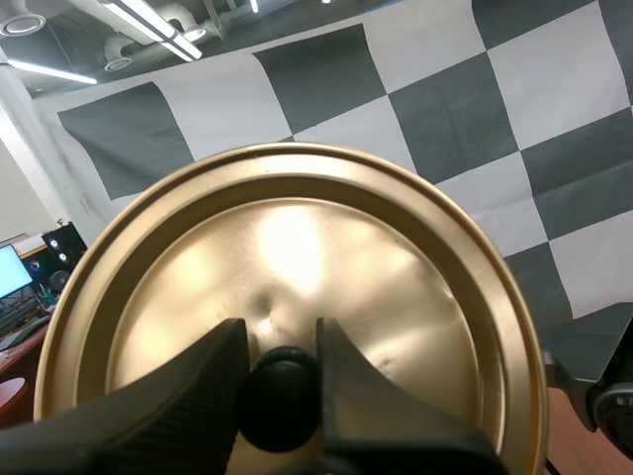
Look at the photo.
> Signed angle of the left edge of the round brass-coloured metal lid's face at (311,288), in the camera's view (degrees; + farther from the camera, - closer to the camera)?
3
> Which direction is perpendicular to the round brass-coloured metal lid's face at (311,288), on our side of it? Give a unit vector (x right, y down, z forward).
x=-0.04, y=-0.16, z=-0.99
